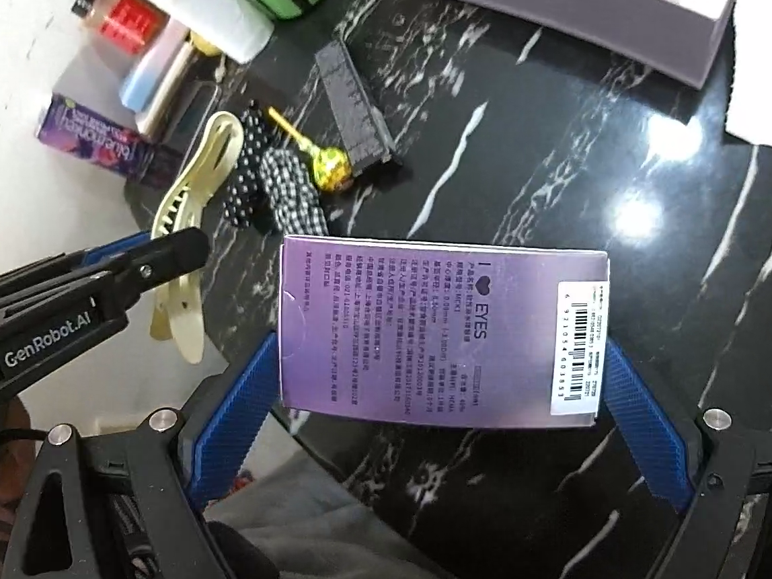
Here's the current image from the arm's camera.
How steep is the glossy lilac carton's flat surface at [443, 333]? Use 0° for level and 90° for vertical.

22 degrees.

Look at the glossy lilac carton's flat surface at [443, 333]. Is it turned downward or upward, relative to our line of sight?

Down.

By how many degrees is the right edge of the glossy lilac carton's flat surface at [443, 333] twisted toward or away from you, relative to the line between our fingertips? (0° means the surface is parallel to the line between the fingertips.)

2 degrees toward.

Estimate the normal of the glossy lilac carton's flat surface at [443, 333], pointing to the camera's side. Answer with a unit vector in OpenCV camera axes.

[-0.17, 0.08, -0.98]

